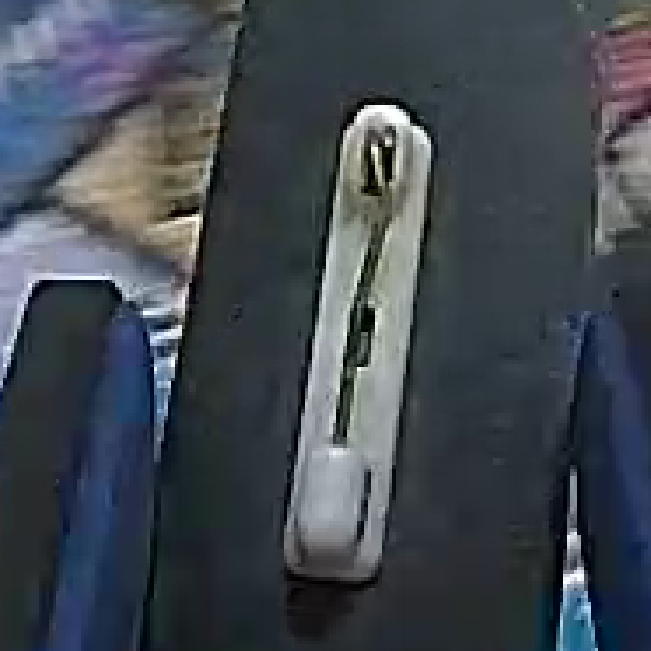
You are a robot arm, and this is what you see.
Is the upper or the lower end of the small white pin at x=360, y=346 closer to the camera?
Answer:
The lower end.
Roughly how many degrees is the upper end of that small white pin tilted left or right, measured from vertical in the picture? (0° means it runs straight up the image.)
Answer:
8 degrees right.
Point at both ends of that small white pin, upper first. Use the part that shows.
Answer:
x=393, y=107 and x=325, y=584
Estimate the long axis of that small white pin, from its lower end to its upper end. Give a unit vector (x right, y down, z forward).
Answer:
x=0.14, y=-0.92, z=0.38
